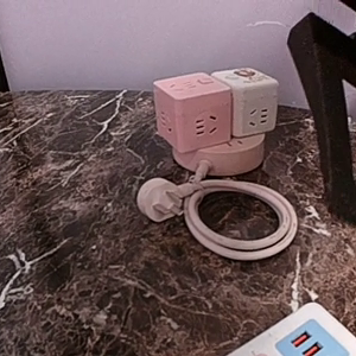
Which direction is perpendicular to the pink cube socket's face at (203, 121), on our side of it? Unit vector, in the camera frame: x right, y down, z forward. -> (0.40, 0.47, -0.79)
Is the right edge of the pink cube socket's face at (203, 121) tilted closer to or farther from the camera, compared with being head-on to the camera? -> farther from the camera
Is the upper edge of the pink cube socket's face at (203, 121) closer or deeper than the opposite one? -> closer
